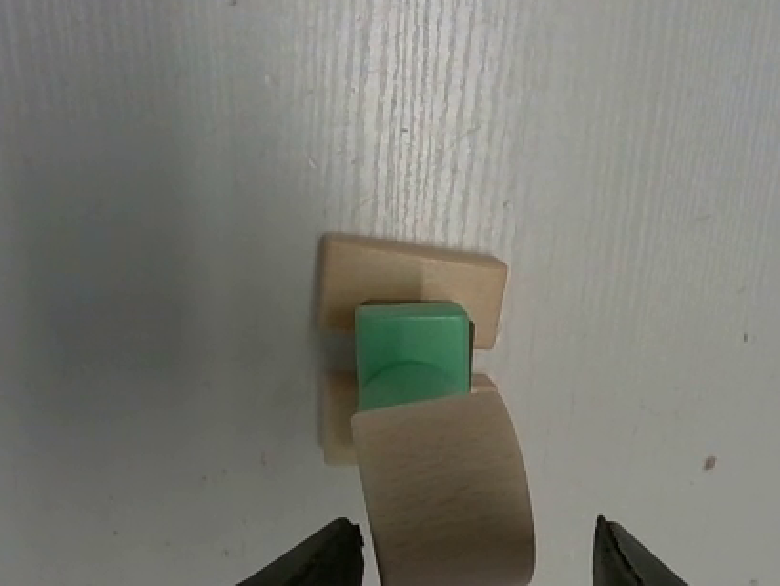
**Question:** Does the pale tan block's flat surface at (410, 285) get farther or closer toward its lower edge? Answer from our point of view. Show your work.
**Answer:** Normal (right, down, forward): [0.13, 0.15, -0.98]
Result: Farther.

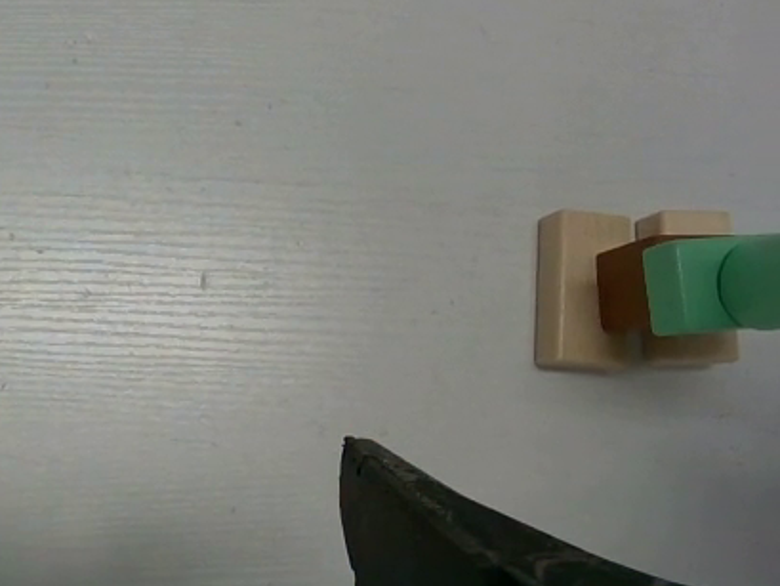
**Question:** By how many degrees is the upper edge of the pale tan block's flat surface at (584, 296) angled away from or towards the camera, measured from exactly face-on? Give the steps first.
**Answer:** Normal (right, down, forward): [0.37, -0.17, -0.91]
Result: Away from the camera by 11 degrees.

